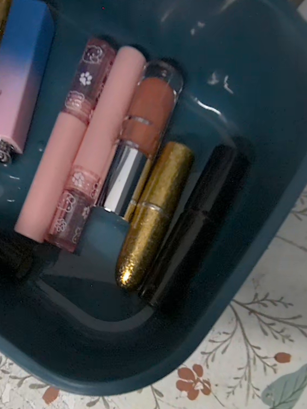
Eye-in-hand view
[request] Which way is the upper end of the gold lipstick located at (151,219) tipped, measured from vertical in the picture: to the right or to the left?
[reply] Right.
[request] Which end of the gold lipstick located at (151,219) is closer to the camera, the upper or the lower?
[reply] Lower.
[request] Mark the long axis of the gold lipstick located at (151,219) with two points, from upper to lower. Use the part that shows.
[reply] (182,144) and (122,288)
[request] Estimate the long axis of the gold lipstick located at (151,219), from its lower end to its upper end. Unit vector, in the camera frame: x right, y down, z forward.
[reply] [0.40, -0.88, 0.25]
